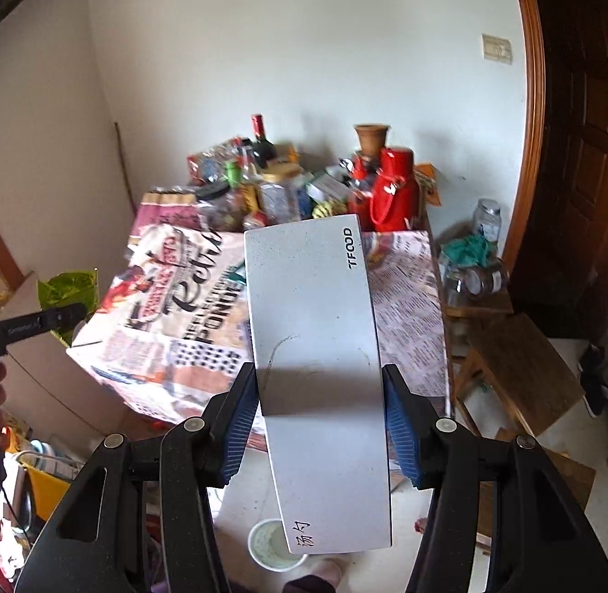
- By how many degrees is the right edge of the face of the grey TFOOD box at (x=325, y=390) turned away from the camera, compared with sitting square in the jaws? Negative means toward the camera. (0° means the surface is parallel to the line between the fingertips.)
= -6
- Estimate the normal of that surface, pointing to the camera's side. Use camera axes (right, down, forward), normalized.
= [-0.15, -0.09, -0.98]
